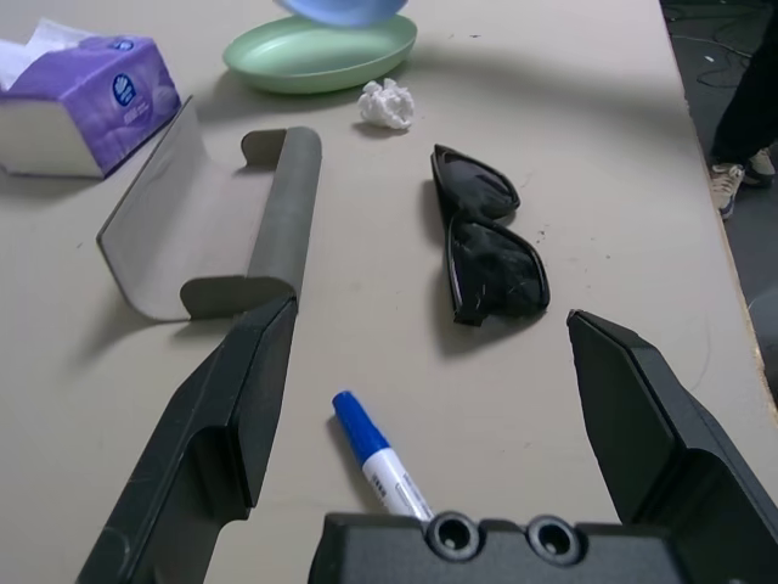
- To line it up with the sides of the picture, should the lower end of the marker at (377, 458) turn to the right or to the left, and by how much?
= Turn it 32 degrees to the left
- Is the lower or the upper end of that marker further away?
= The upper end
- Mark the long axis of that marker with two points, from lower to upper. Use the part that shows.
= (420, 528) and (337, 394)
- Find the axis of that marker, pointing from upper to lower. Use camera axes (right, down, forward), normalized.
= (0.50, 0.55, -0.67)
